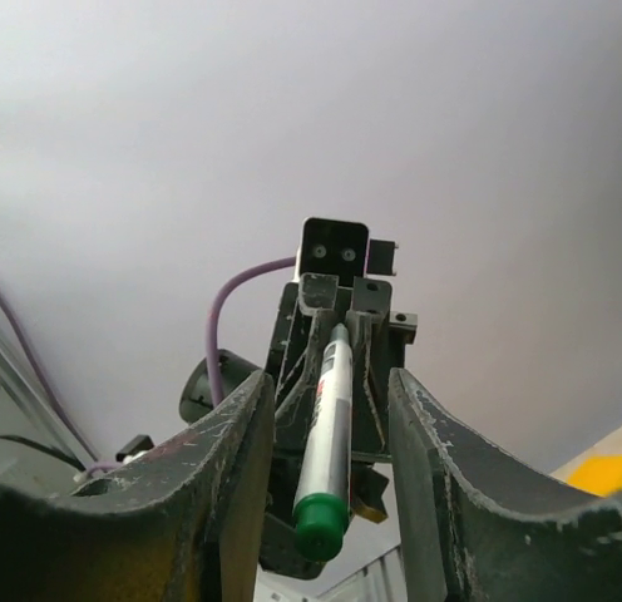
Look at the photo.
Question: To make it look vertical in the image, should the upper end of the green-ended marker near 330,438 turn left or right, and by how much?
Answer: turn it left by 6°

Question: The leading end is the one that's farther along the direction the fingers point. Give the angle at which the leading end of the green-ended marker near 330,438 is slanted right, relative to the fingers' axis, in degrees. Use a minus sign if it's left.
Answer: 2

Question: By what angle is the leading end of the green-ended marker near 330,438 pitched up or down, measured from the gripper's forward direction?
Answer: down by 34°

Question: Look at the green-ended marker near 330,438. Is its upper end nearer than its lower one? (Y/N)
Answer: N

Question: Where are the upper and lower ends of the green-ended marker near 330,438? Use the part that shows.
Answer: 341,325 and 318,561

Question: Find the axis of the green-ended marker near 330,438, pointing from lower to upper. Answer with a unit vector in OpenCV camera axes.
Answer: x=0.08, y=-0.27, z=0.96

